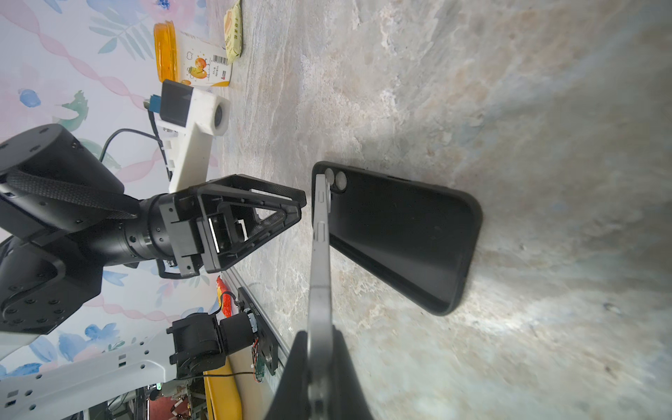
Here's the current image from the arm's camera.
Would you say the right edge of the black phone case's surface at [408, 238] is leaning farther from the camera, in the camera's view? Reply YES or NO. NO
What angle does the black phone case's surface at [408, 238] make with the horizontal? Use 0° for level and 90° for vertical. 2°.
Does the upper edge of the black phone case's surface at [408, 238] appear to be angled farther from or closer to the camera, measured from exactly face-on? Closer.
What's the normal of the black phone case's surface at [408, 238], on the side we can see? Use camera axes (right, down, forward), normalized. [-0.76, 0.13, -0.63]
